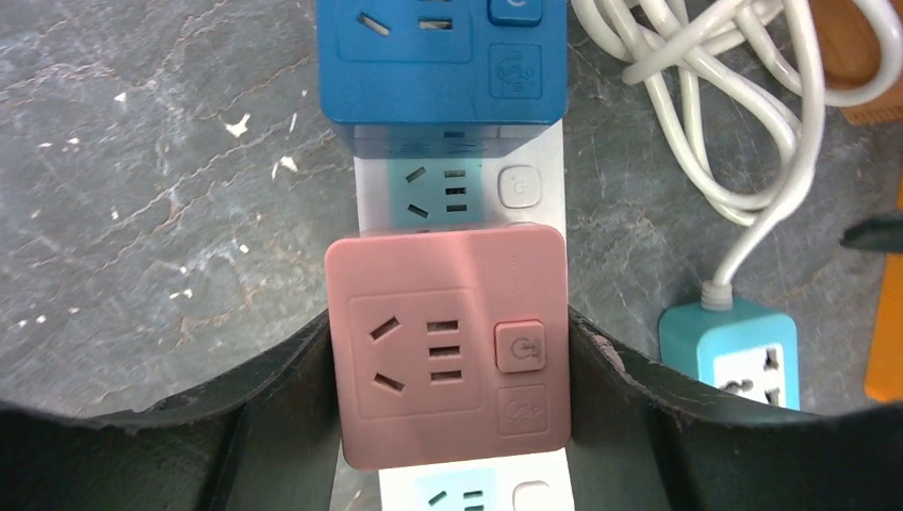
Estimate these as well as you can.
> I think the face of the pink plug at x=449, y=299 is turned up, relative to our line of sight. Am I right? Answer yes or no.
No.
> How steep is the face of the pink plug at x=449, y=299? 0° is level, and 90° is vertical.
5 deg.
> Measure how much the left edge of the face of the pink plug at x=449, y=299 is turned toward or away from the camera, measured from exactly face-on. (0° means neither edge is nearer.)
Toward by 2 deg.
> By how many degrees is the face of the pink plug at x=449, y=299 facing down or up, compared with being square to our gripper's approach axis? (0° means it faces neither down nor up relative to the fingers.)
Up by 44 deg.
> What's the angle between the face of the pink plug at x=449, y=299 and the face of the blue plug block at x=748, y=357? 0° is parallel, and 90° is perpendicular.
4 deg.
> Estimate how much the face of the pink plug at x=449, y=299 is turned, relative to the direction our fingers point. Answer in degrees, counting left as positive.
-5
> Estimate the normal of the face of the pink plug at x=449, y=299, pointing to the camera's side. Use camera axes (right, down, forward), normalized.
x=0.04, y=0.11, z=-0.99
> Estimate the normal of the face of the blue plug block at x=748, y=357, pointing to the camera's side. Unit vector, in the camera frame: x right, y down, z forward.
x=0.10, y=0.16, z=-0.98
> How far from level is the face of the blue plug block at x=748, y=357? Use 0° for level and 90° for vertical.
1 deg.
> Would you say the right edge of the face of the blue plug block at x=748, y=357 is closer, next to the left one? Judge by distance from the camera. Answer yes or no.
No.
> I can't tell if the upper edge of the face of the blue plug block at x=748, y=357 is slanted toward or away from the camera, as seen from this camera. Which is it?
Toward.
